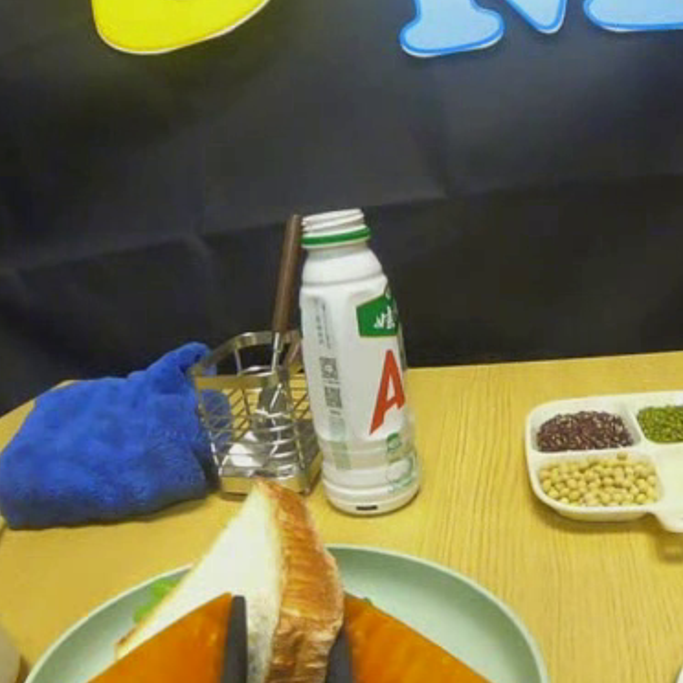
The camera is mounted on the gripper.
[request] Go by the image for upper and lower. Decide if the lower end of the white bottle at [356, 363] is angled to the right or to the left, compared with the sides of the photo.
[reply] right
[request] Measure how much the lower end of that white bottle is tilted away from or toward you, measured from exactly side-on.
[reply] away by 14°
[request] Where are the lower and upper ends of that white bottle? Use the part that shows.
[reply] [379, 514] and [330, 212]
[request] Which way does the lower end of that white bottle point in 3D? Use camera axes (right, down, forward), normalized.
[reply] [0.15, 0.97, 0.18]
